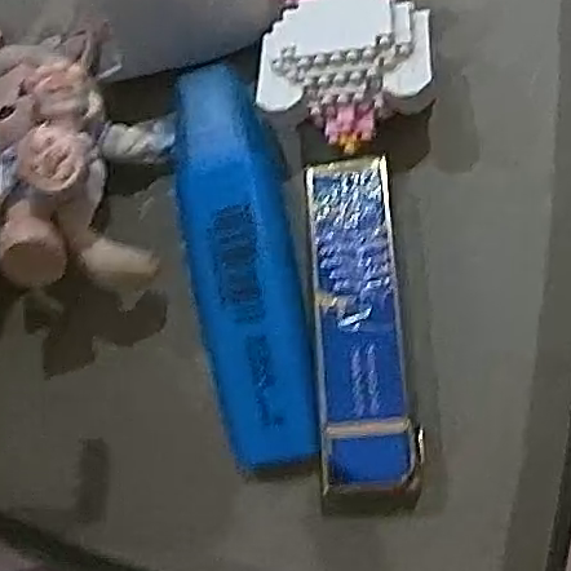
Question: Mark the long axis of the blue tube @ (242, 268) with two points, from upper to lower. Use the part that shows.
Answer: (211, 64) and (279, 467)

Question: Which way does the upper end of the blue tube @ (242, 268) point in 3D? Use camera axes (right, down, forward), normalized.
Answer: x=-0.17, y=-0.97, z=0.16

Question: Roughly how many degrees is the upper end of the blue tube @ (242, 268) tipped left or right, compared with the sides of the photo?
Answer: 10 degrees left

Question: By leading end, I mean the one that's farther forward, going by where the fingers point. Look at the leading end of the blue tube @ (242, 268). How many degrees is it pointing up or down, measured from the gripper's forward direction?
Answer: 38 degrees up

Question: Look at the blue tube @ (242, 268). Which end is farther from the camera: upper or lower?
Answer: upper

